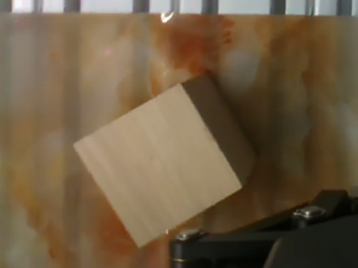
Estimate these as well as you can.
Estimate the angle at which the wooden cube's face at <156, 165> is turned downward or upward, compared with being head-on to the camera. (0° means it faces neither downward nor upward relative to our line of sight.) Downward by 14°
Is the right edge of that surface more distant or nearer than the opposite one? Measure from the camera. Nearer
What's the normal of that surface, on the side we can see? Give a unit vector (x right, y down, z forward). (-0.27, 0.17, -0.95)
